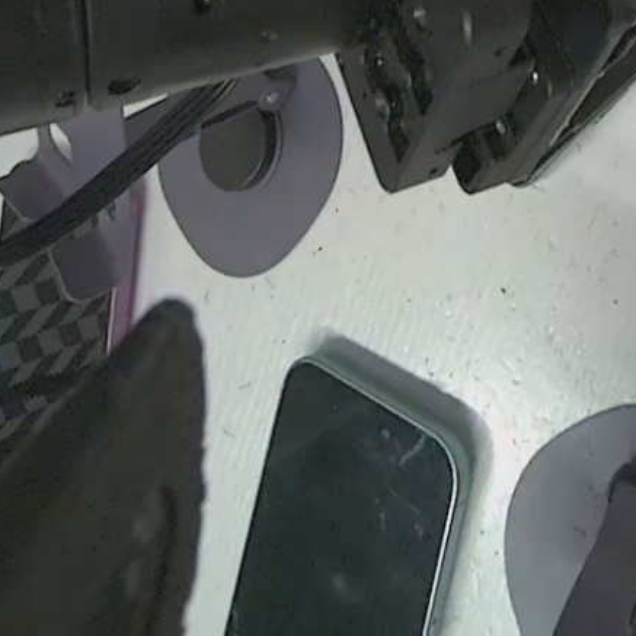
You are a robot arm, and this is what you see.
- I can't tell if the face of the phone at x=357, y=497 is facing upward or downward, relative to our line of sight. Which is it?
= down
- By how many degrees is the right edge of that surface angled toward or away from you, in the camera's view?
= toward by 35°
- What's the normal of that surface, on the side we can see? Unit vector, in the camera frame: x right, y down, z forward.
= x=-0.58, y=0.20, z=-0.79
